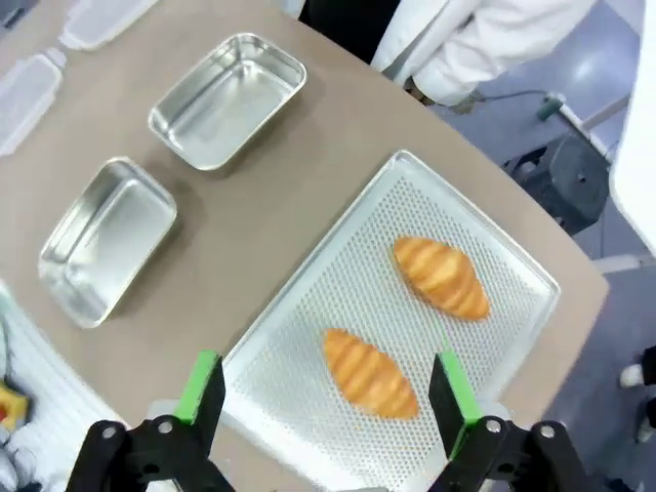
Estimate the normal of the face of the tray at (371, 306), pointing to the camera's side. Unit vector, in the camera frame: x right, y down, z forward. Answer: (0.08, -0.16, -0.98)
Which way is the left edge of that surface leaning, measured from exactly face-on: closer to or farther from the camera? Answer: closer to the camera
